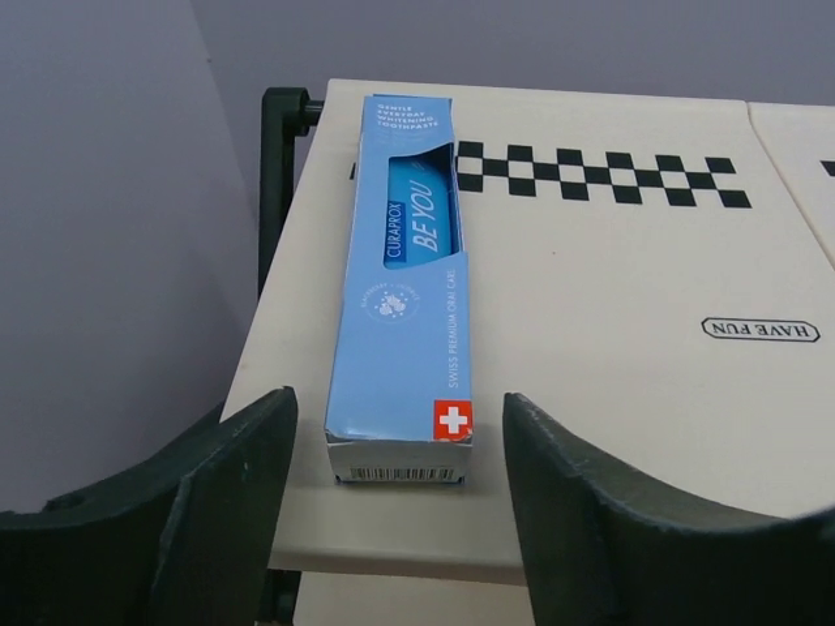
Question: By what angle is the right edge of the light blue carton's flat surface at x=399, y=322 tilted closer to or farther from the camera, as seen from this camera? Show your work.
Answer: Normal (right, down, forward): x=-0.02, y=-0.63, z=-0.77
Result: Closer to the camera by 4°.

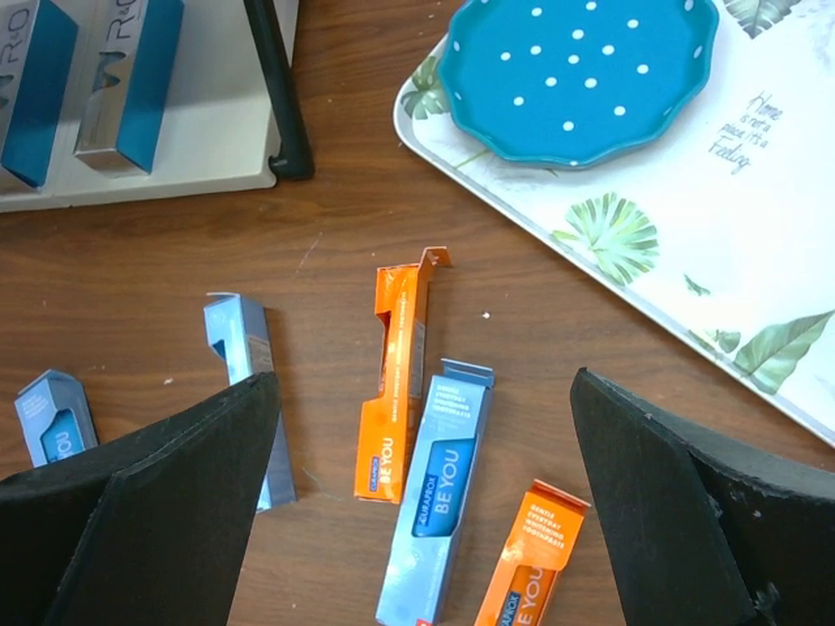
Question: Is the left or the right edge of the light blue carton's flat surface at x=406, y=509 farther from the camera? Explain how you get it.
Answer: Normal (right, down, forward): x=-0.26, y=-0.23, z=-0.94
Result: The left edge.

